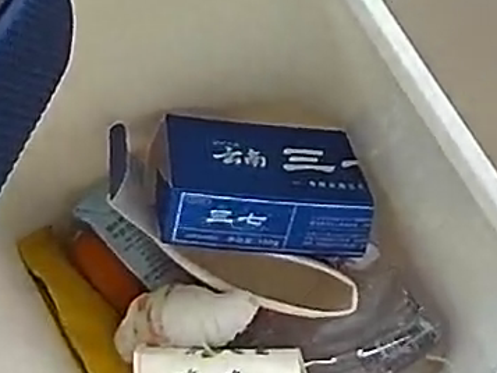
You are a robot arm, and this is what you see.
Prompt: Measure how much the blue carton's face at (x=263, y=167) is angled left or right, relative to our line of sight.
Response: 6 deg right

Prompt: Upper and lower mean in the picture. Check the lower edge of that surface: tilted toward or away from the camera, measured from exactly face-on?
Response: Toward

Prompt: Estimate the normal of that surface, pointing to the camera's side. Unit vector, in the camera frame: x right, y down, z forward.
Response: (0.07, -0.49, -0.87)

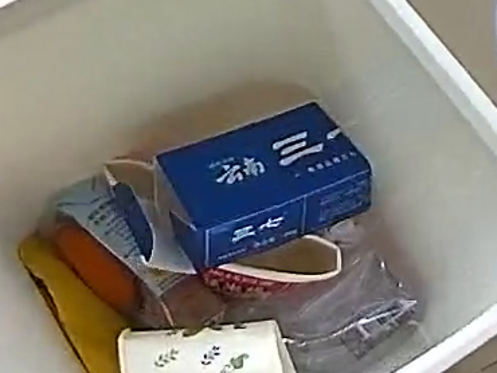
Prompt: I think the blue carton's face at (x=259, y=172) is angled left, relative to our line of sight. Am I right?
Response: No

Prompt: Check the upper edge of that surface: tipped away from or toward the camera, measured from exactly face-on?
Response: Away

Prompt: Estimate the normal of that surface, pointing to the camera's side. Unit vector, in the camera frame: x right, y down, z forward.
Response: (0.13, -0.47, -0.87)

